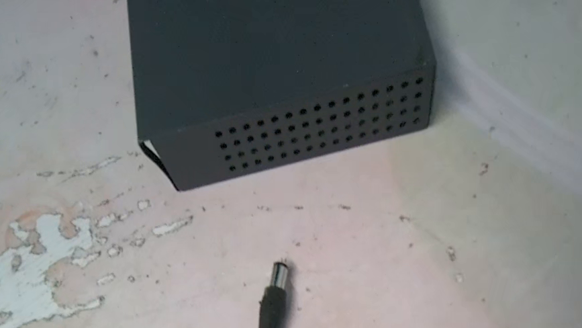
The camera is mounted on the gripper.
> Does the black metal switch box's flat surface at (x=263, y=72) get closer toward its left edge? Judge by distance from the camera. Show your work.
Normal (right, down, forward): (-0.19, -0.64, -0.75)
Result: No
